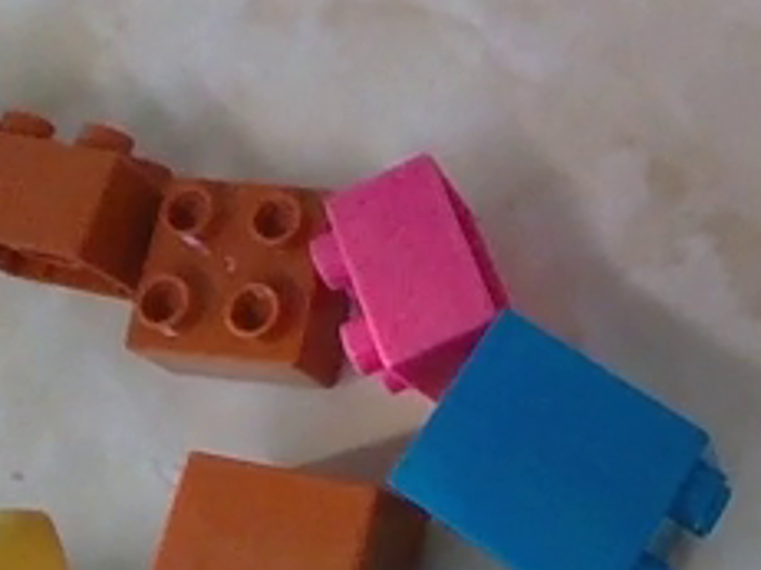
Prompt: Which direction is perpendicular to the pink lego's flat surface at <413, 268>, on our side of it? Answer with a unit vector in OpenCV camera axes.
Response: (-0.27, -0.28, -0.92)

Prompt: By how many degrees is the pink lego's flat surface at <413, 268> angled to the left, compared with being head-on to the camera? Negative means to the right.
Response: 15

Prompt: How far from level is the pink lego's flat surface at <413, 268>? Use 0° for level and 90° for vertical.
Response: 1 deg.

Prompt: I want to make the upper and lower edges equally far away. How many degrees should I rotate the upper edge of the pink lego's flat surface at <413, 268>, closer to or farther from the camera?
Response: Turn it closer to the camera by 17 deg.

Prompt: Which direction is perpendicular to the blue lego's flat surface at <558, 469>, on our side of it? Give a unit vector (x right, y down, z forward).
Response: (-0.28, -0.28, -0.92)

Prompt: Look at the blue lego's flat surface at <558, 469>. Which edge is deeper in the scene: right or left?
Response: The left edge.

